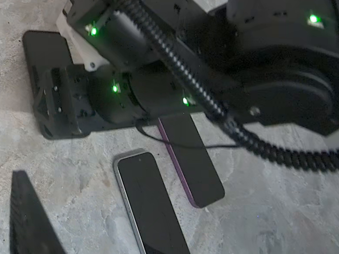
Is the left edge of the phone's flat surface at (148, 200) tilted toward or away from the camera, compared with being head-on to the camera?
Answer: toward
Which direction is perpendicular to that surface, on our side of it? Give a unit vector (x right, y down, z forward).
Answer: [0.75, -0.20, -0.63]
